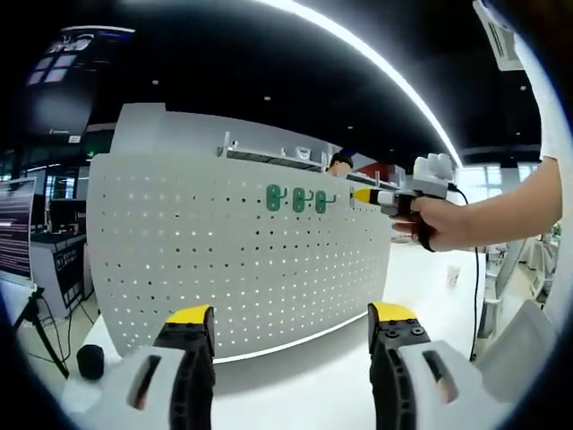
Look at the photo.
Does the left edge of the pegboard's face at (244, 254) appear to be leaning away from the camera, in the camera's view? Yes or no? no
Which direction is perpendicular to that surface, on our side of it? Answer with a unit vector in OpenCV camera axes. x=0.49, y=0.03, z=-0.87
